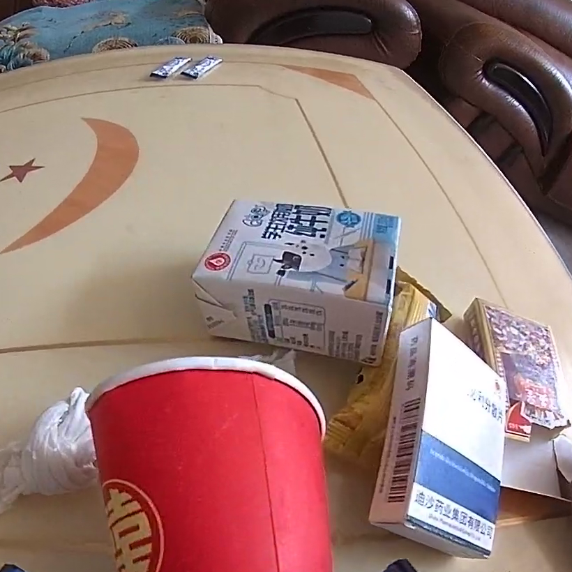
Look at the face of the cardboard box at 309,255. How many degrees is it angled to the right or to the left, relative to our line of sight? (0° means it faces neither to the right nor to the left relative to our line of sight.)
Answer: 2 deg left
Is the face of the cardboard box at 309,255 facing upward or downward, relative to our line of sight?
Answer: Up
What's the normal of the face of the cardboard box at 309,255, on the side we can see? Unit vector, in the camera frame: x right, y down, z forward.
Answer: [-0.06, -0.72, -0.69]
